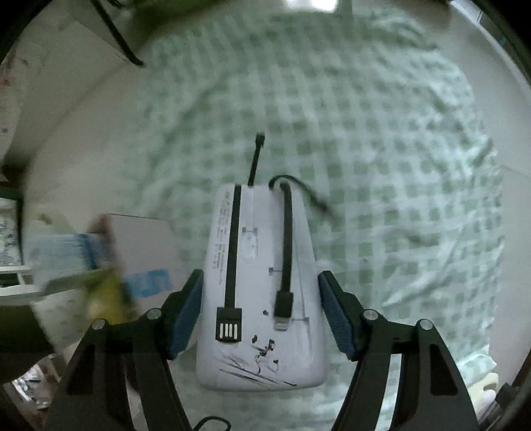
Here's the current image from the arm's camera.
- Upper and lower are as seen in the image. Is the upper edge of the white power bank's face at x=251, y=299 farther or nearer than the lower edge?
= Farther
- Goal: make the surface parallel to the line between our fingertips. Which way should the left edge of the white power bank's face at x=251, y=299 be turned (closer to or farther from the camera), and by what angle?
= Turn it closer to the camera by 3°
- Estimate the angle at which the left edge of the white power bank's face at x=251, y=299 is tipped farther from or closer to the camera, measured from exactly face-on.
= Farther by 6°
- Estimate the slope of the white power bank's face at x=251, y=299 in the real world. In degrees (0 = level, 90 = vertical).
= 35°
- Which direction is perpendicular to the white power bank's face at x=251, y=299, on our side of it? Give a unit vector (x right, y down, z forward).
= [-0.03, -0.64, -0.77]
